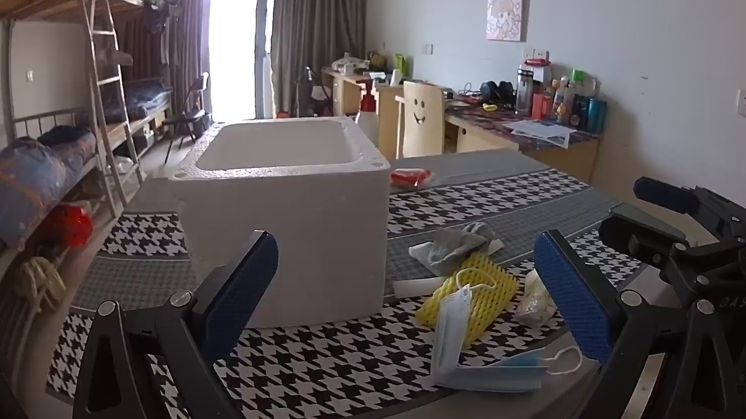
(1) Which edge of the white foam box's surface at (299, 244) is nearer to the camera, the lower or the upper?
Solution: the upper edge
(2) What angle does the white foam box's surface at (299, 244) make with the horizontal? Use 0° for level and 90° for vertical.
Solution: 89°
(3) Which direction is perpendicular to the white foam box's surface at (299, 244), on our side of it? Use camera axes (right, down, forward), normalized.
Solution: x=0.24, y=0.48, z=-0.84
